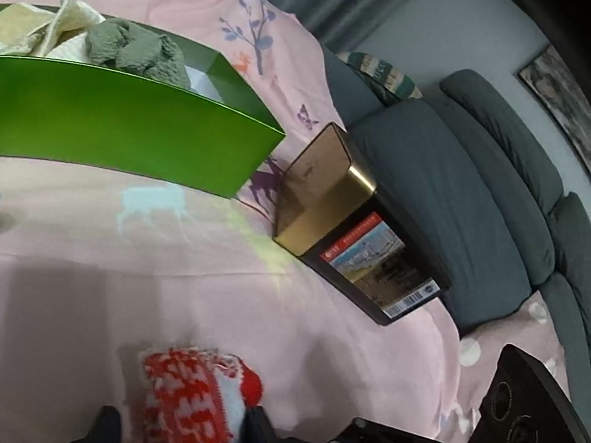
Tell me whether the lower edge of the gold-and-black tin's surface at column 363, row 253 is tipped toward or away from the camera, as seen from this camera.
away
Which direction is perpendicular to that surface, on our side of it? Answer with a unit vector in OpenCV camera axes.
(-0.03, 0.53, -0.85)
